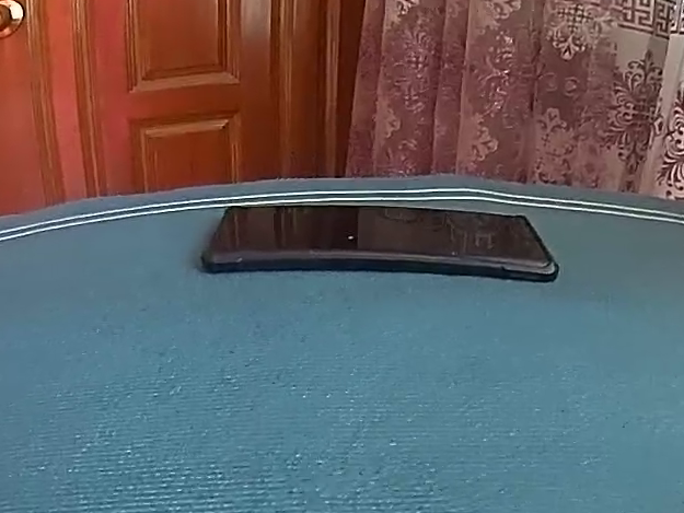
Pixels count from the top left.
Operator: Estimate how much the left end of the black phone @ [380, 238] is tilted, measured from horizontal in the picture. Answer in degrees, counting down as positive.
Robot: -3
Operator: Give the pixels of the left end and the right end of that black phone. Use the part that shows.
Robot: [199, 238] and [559, 255]
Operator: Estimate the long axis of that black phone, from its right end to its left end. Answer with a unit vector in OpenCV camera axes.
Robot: x=-1.00, y=-0.04, z=0.01
